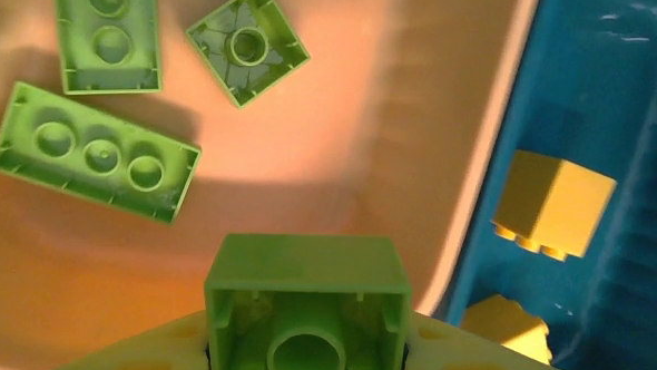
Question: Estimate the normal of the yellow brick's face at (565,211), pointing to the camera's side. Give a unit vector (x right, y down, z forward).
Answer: (0.27, 0.23, -0.94)

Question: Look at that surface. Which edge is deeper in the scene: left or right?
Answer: the right edge

